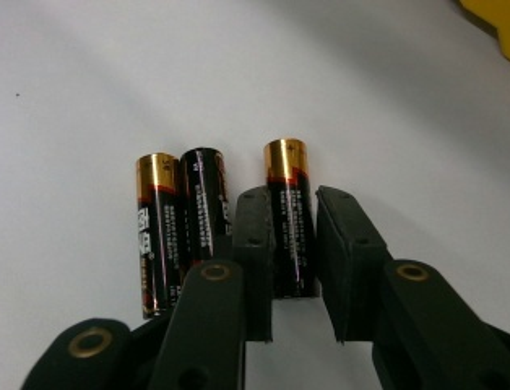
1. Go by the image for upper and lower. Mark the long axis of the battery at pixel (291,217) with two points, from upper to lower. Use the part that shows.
(285,138) and (297,297)
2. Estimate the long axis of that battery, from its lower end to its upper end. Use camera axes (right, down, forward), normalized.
x=-0.04, y=-0.96, z=0.28
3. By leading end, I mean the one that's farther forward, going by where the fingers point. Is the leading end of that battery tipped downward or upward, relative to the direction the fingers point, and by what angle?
56° upward
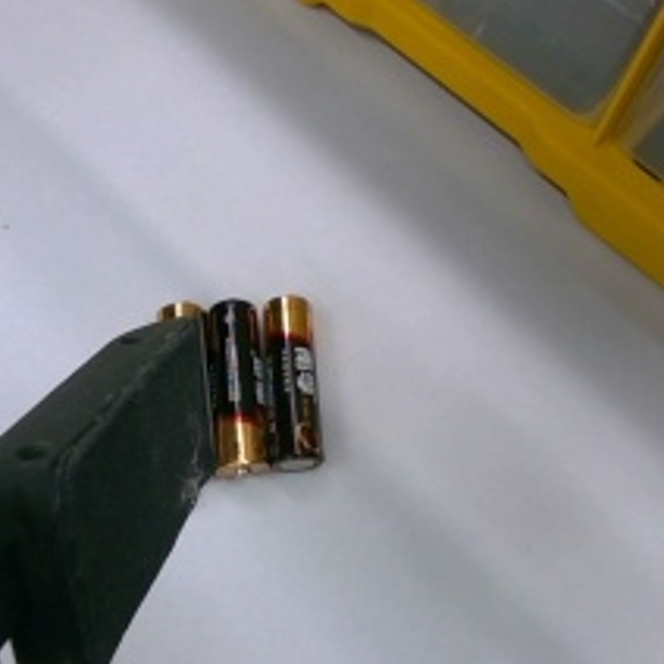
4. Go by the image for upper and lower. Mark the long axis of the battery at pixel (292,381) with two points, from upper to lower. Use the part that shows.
(287,295) and (297,469)
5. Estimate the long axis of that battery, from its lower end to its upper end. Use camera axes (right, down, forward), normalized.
x=-0.08, y=-0.91, z=0.41
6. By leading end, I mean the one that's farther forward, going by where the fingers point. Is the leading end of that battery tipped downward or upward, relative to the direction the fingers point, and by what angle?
46° upward
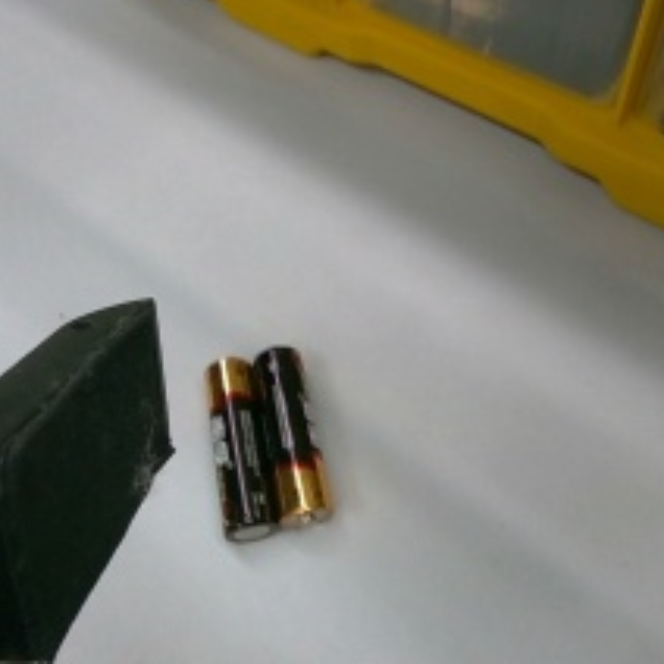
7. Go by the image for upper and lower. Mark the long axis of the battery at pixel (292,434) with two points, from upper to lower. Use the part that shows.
(276,348) and (308,524)
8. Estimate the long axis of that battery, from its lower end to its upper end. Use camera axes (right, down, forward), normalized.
x=-0.20, y=-0.85, z=0.48
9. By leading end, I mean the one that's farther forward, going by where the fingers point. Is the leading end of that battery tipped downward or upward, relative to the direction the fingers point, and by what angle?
40° upward
